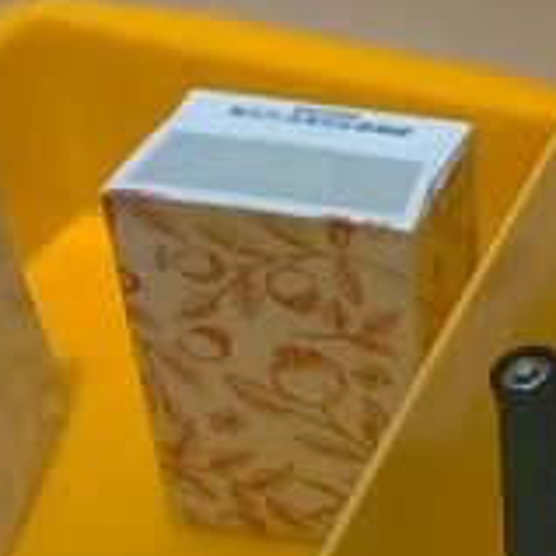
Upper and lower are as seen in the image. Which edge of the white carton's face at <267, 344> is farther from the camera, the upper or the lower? The lower edge
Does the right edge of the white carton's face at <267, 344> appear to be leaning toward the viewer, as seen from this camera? Yes
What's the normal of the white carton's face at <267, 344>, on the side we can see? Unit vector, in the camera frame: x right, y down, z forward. [-0.38, 0.65, -0.66]
